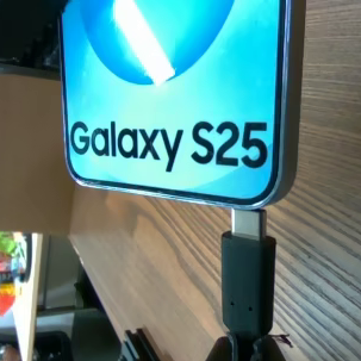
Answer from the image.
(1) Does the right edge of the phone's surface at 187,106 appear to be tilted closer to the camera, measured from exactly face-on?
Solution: Yep
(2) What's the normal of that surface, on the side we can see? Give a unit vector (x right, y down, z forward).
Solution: (-0.68, 0.08, -0.73)
